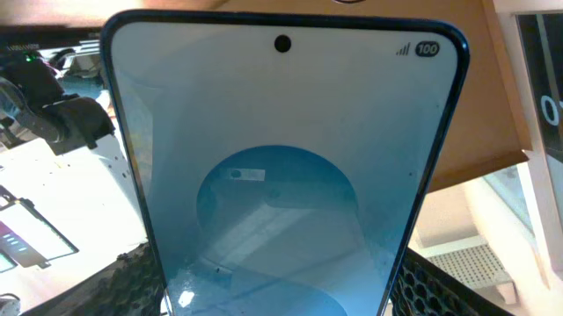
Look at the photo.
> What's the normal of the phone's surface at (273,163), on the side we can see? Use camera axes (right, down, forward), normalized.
x=-0.03, y=0.45, z=-0.89
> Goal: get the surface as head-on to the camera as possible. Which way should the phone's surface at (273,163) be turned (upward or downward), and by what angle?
turn it up by 28 degrees
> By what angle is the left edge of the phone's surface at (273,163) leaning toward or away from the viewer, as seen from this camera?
away by 4 degrees
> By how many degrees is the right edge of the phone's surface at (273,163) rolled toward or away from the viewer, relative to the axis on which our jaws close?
toward by 1 degree
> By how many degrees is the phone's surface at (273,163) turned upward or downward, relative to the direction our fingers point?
down by 1 degree
